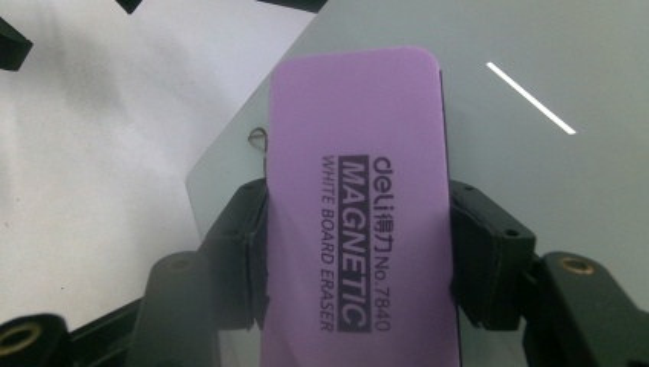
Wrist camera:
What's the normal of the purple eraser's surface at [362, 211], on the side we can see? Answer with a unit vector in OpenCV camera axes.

(-0.17, -0.18, -0.97)

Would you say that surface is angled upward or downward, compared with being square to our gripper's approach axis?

up

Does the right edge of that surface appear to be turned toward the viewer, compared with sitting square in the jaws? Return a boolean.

true

